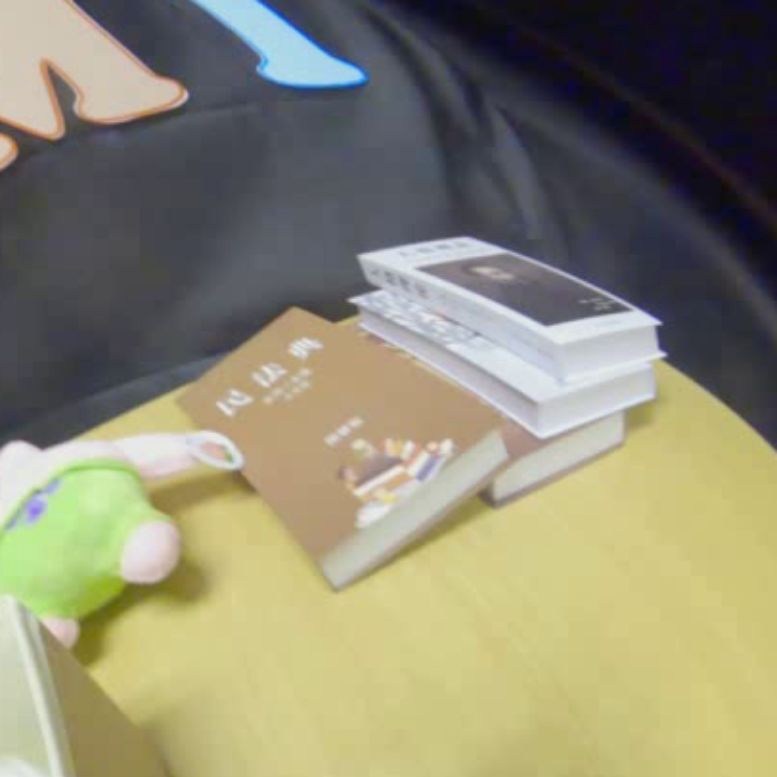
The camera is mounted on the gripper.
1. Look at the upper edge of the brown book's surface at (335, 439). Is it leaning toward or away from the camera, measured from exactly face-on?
away
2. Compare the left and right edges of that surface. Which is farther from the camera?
left
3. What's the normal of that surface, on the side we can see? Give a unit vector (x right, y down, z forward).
[-0.33, -0.70, -0.63]
